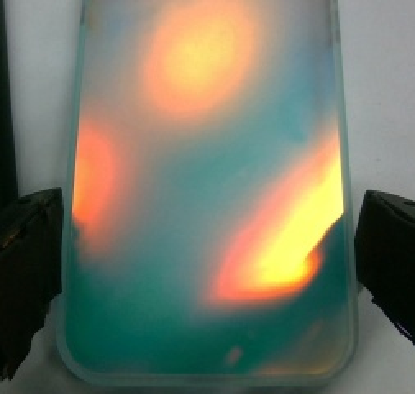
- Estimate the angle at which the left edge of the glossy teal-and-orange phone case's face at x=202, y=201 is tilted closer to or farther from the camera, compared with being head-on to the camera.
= 3° closer to the camera
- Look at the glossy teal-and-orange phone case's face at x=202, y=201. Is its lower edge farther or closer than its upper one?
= closer
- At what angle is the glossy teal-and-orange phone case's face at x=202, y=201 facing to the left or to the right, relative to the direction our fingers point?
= 1° to the left
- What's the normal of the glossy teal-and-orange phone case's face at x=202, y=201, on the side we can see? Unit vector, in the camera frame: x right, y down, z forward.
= (0.07, -0.18, -0.98)
